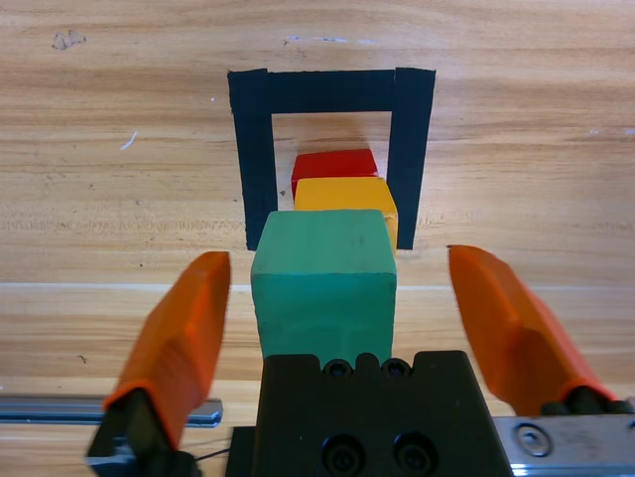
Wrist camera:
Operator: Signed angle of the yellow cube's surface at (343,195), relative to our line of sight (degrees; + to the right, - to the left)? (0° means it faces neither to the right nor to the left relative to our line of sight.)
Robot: -4
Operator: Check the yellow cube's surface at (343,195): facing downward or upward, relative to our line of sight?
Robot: Up
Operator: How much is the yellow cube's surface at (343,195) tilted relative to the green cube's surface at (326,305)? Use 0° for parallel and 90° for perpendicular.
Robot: 85 degrees
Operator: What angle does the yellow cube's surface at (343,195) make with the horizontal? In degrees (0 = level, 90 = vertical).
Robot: 87 degrees
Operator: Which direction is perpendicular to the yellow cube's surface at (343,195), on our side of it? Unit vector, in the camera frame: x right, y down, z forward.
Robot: [-0.07, -0.84, -0.53]
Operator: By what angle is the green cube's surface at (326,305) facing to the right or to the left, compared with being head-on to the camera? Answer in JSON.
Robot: {"direction": "right", "degrees": 2}
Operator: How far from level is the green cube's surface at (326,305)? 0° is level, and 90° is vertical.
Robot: 2 degrees
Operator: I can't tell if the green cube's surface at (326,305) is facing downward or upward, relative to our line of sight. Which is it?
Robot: Down
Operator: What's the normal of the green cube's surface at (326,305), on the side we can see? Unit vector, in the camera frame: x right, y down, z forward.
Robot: [0.00, 0.47, -0.89]
